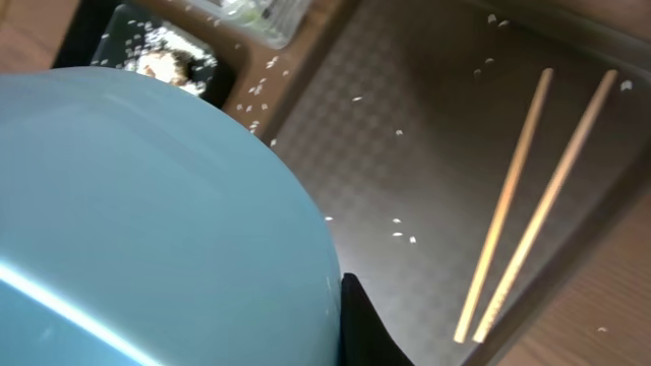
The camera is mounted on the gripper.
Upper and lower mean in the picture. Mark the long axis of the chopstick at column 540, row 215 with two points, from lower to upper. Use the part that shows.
column 476, row 341 and column 613, row 70
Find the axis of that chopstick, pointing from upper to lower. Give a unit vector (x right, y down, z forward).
[-0.40, 0.91, 0.09]
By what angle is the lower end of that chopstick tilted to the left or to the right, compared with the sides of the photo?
To the left by 27 degrees
